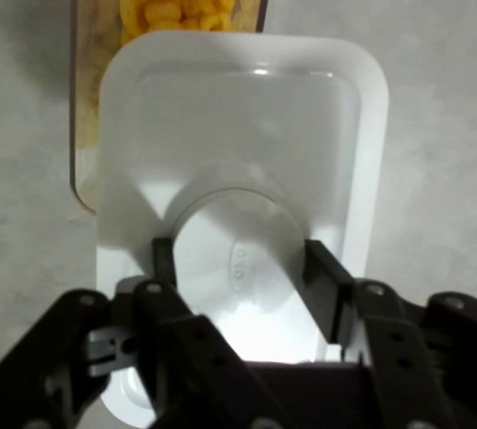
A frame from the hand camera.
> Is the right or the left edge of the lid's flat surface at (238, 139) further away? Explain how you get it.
Normal (right, down, forward): x=0.21, y=0.22, z=-0.95
Result: right
